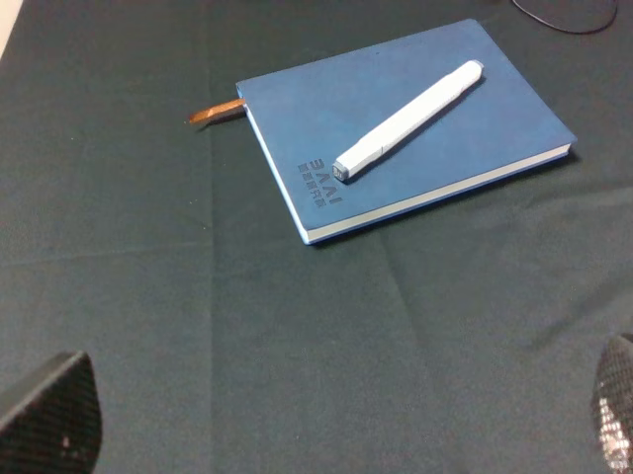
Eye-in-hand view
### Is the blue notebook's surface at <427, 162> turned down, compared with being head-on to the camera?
No.

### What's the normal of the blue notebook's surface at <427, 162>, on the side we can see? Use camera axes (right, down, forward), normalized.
(-0.01, -0.56, -0.83)

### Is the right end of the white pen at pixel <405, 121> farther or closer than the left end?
Farther.

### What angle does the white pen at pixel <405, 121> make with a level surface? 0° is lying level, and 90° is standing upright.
0 degrees.

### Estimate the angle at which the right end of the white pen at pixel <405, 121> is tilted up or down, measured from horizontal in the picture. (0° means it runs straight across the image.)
37 degrees up.

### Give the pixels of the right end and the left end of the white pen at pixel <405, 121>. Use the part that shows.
<481, 64> and <334, 175>

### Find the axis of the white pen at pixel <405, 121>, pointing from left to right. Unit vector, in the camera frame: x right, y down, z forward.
(0.72, -0.57, 0.39)

